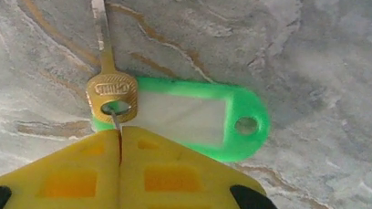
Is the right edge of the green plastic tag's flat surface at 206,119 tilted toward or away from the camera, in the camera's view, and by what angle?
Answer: 5° away
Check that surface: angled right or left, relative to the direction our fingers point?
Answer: Left
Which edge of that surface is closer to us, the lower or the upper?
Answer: Upper
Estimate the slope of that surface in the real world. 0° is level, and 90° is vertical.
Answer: 1°
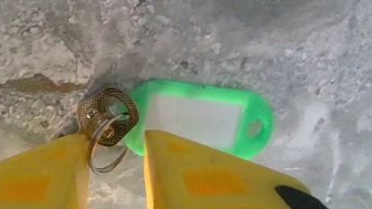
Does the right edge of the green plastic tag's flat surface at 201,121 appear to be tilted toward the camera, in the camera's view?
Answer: No
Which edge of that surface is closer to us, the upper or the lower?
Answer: Upper
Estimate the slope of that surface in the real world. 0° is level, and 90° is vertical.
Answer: 4°
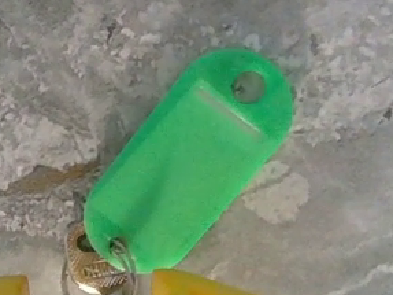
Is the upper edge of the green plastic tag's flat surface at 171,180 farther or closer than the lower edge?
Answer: Closer
